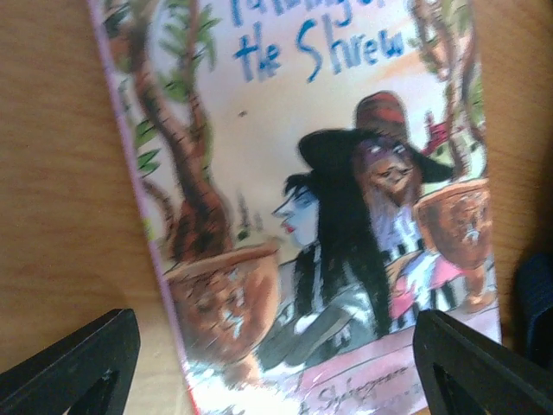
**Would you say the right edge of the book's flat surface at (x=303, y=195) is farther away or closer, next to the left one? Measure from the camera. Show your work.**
Normal (right, down, forward): x=0.35, y=0.09, z=-0.93
Result: Farther away.

